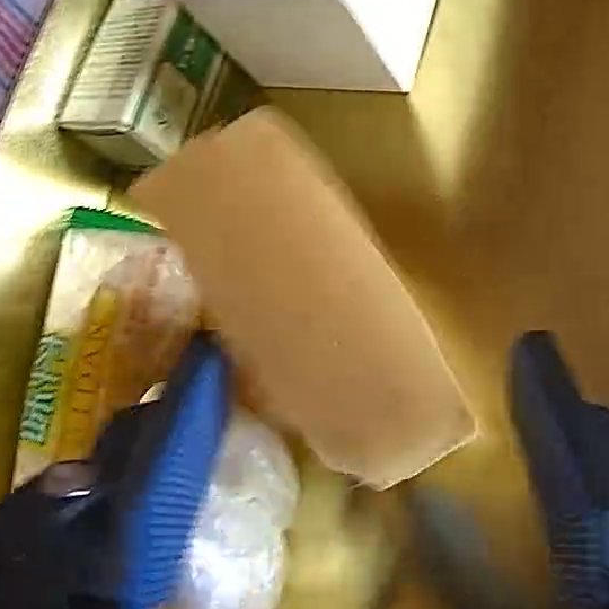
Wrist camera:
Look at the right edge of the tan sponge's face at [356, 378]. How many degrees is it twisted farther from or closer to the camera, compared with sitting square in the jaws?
closer by 5 degrees

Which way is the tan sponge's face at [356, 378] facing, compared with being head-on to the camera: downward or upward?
down

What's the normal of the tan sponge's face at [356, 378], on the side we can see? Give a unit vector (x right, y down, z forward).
[-0.17, 0.09, -0.98]

